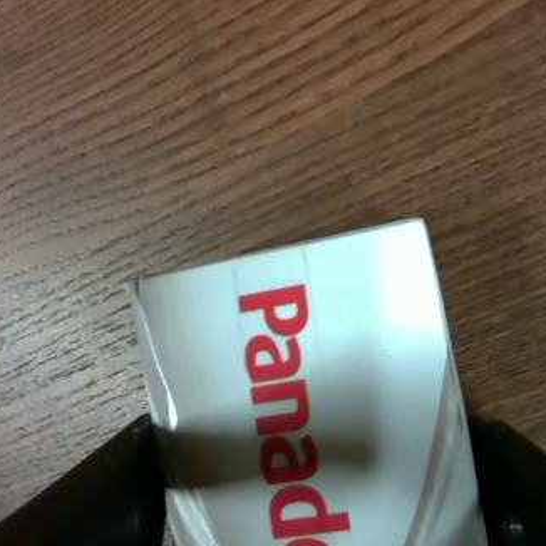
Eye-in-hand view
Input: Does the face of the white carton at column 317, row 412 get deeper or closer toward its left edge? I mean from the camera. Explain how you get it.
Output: Normal (right, down, forward): (-0.24, 0.09, -0.97)
Result: deeper
